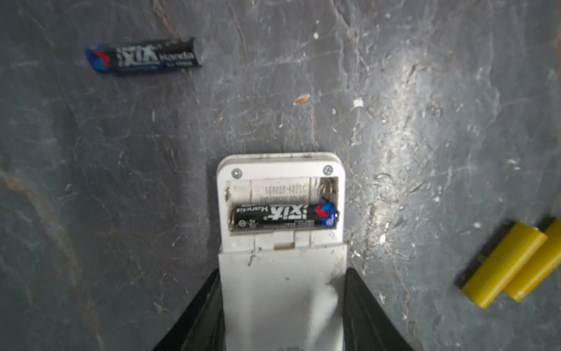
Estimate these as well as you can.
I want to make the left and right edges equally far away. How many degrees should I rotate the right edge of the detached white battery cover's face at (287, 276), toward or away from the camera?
Turn it 6° toward the camera.
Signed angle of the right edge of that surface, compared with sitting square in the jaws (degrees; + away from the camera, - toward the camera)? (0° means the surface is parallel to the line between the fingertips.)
3
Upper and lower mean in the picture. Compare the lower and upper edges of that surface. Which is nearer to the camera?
Upper.
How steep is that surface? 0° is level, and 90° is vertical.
7°.
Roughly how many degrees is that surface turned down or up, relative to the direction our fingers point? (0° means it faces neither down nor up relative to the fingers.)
20° up.
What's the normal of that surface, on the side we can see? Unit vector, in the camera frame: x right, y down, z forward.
(0.05, 0.13, -0.99)
